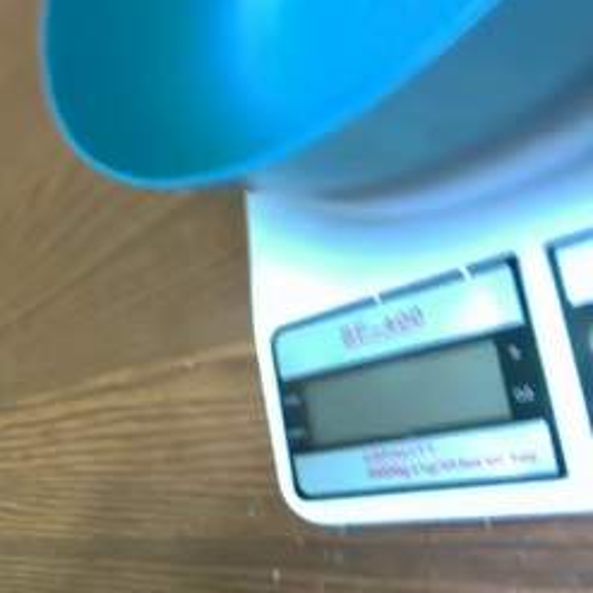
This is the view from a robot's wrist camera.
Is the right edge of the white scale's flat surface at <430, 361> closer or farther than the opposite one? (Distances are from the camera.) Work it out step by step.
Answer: Normal (right, down, forward): (-0.59, -0.11, -0.80)
Result: closer
